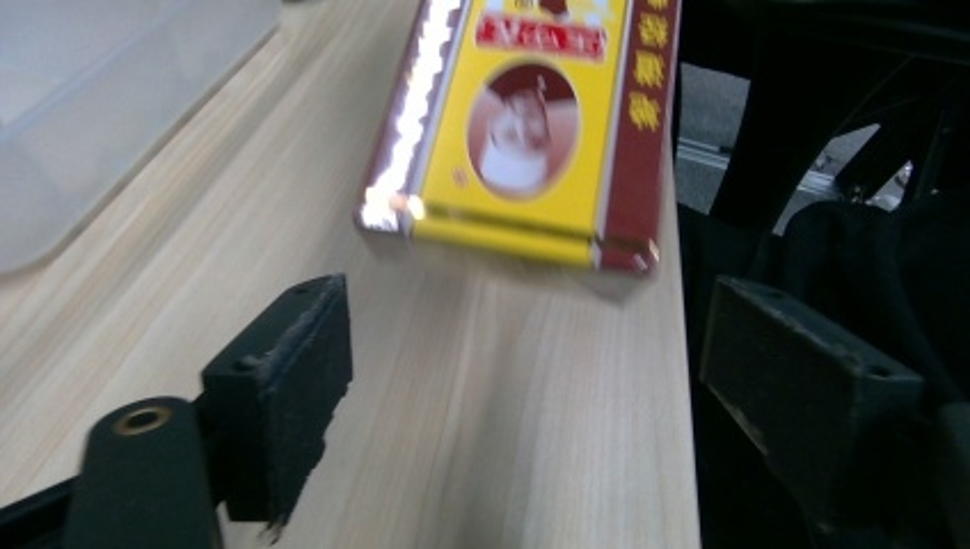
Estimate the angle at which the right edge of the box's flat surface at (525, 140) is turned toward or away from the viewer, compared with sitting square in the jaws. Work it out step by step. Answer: Normal (right, down, forward): (-0.04, -0.25, -0.97)
Line between the fingertips: (1.00, 0.00, 0.00)
Result: Toward the viewer by 2 degrees.
